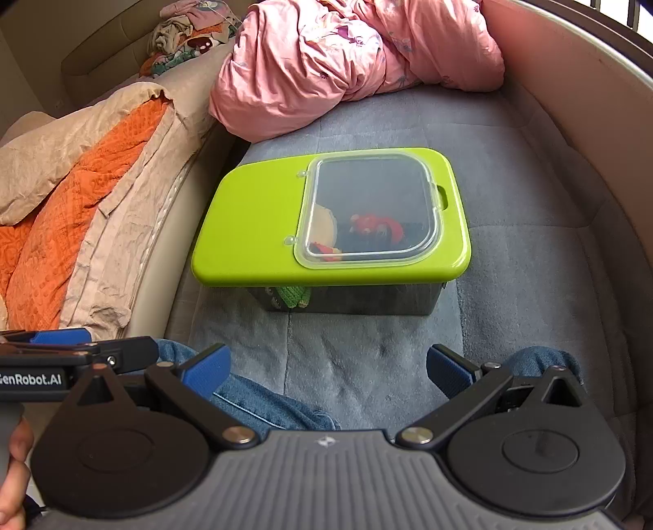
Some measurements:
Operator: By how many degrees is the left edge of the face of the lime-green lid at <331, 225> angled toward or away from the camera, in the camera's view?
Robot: Away by 13 degrees.
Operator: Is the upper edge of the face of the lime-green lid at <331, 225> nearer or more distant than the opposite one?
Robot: More distant.
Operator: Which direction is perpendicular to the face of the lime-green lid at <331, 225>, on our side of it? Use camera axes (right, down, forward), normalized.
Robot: (-0.19, -0.51, -0.84)
